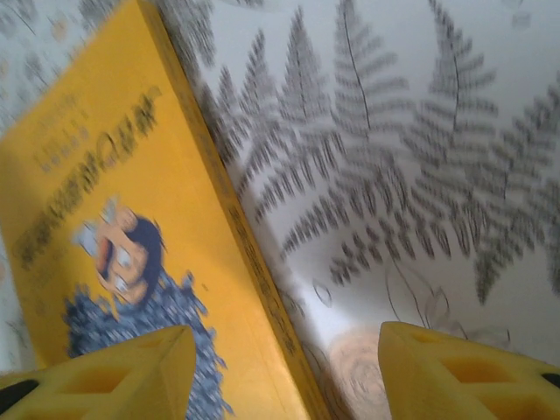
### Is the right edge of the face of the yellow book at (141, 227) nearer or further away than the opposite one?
nearer

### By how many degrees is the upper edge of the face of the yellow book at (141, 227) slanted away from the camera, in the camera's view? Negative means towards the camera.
0

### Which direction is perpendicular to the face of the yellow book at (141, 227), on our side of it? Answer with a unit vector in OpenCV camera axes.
x=-0.45, y=-0.04, z=-0.89

